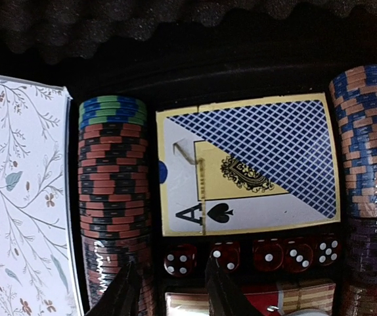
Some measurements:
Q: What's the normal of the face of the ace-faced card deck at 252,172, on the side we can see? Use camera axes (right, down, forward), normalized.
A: (-0.20, -0.11, -0.97)
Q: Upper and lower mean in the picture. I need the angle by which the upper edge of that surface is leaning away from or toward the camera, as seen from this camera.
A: 2° away
